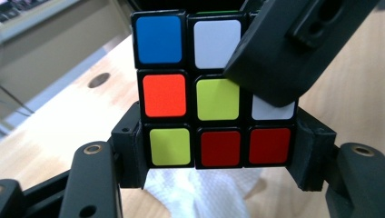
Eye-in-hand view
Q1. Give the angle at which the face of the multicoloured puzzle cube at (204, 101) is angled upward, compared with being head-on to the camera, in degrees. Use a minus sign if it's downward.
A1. -13

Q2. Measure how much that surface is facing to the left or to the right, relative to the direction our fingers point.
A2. to the left by 2 degrees

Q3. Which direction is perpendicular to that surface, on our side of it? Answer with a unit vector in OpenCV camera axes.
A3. x=-0.03, y=0.26, z=-0.96

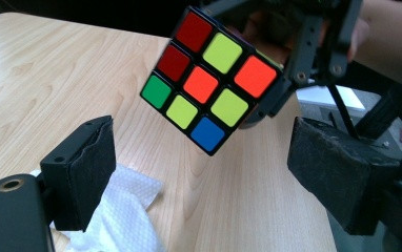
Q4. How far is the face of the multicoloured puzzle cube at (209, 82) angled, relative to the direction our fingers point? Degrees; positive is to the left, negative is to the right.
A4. 25

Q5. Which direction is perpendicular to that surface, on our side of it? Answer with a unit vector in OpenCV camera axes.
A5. x=-0.34, y=0.21, z=-0.92

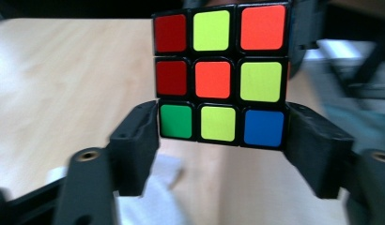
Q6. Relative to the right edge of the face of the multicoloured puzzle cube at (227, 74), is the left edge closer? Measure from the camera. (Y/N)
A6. N

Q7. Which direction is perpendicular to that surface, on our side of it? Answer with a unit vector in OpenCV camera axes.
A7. x=-0.31, y=0.25, z=-0.92

